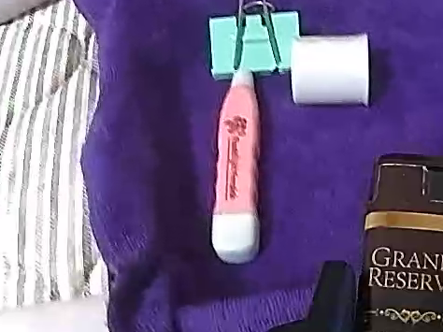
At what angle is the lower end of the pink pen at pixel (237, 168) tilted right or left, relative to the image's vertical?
2° left
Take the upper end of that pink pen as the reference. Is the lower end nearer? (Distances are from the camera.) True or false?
true
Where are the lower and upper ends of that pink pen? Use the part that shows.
(236, 263) and (241, 72)
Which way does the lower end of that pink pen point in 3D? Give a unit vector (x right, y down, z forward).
[-0.04, 0.81, -0.59]
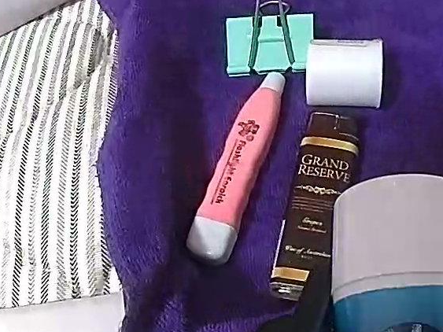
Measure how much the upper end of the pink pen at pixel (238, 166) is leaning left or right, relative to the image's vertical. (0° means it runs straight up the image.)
22° right
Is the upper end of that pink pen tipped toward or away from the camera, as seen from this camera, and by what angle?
29° away
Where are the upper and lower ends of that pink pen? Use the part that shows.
(278, 73) and (203, 260)
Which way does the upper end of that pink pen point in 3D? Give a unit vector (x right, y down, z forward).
[0.35, -0.82, 0.45]
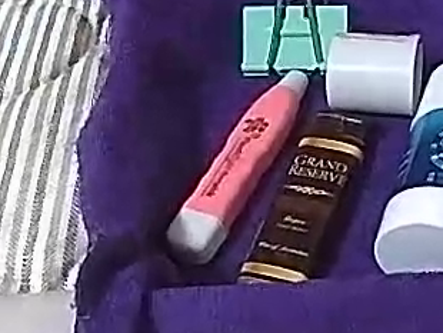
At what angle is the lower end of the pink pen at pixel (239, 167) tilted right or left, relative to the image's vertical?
33° left
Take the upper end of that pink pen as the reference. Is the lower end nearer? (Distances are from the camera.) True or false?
true
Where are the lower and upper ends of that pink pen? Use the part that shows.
(181, 259) and (300, 75)
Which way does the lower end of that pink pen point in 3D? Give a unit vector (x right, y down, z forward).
[-0.46, 0.69, -0.55]
